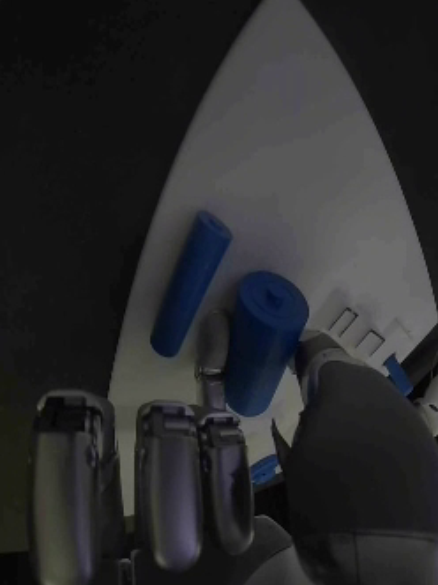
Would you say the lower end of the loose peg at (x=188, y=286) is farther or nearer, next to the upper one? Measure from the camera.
farther
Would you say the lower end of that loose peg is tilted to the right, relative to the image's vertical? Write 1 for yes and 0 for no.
0
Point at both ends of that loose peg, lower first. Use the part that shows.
(x=161, y=355) and (x=218, y=218)
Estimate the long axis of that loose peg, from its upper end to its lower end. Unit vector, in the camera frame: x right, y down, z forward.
(-0.47, 0.78, 0.41)
